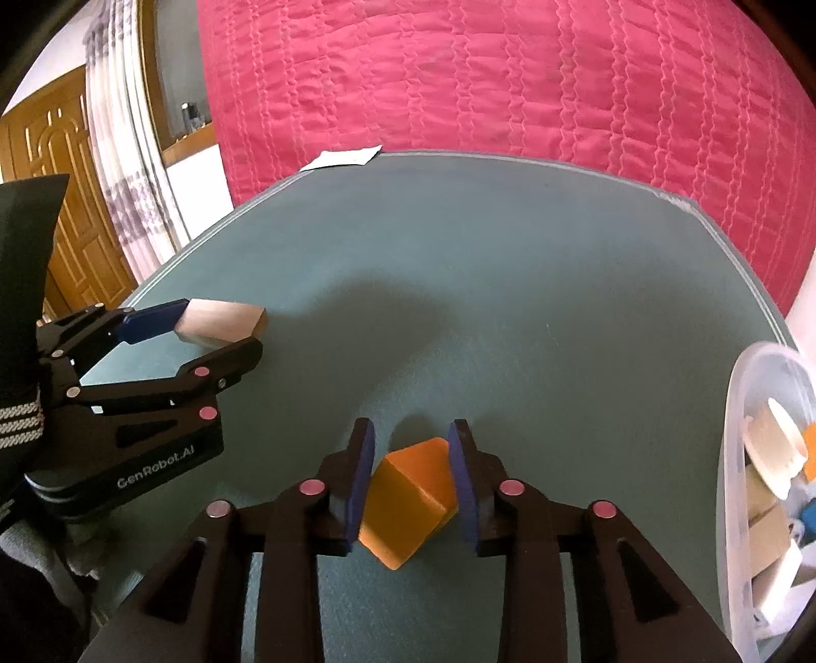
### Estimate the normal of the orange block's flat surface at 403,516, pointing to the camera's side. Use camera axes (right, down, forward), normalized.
x=-0.51, y=-0.13, z=-0.85

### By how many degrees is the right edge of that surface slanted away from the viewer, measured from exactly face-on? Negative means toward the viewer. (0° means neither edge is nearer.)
-34

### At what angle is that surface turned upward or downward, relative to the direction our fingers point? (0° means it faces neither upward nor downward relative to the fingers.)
Upward by 21 degrees.

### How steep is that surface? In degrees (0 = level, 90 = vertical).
42 degrees.

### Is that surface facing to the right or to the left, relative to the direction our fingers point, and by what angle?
To the left by 32 degrees.

